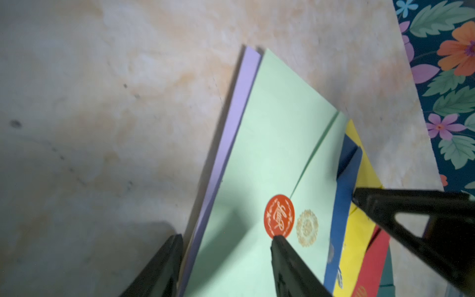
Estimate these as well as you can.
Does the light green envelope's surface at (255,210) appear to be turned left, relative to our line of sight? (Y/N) N
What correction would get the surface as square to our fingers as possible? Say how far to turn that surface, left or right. turn it left by 26°
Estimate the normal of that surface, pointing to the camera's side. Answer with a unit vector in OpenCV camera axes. [0.42, -0.08, -0.90]
